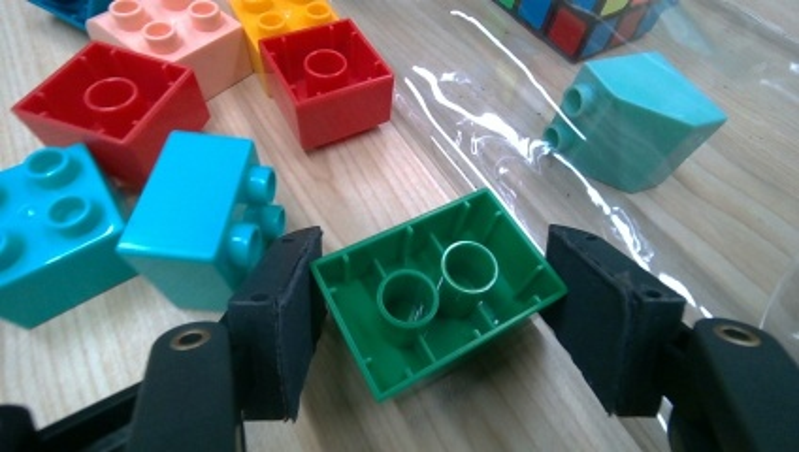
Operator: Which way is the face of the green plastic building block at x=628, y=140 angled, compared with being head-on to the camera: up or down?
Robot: down
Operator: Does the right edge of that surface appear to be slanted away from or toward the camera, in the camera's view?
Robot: toward
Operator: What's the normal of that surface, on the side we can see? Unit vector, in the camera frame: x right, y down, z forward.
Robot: (-0.49, 0.72, -0.50)
